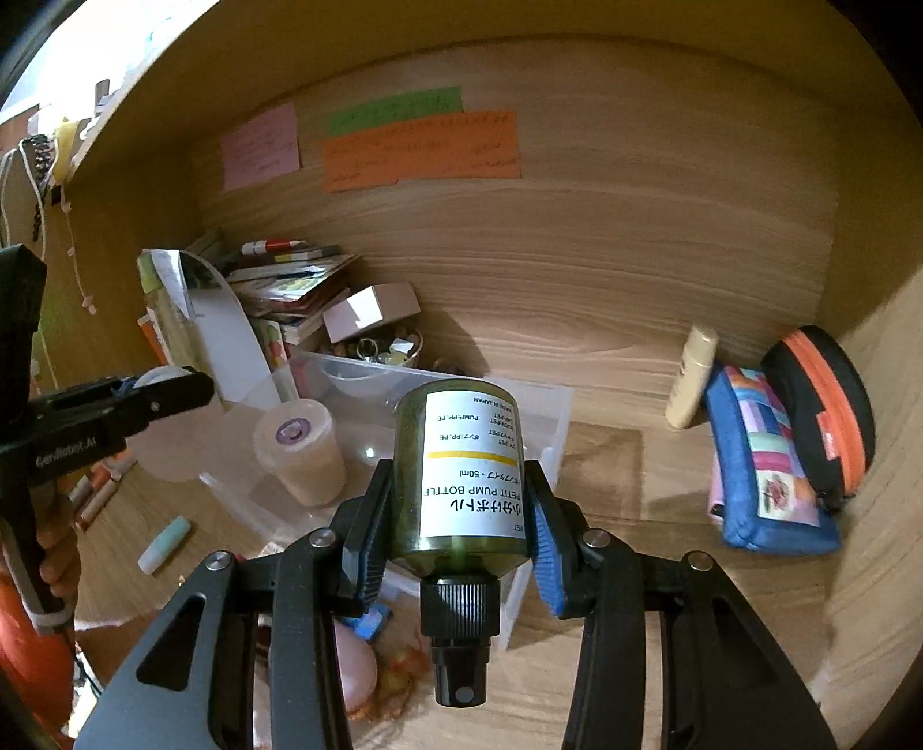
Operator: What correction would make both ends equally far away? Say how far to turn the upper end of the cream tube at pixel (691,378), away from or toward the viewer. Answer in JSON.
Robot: {"turn": "away", "degrees": 31}
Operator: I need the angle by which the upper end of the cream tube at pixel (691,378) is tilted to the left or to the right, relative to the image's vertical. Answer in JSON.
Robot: {"direction": "right", "degrees": 15}
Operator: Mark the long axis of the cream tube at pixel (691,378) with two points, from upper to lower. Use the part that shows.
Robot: (704,325) and (675,430)
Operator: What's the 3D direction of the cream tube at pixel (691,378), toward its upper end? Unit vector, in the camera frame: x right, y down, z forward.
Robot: (-0.11, -0.83, -0.55)
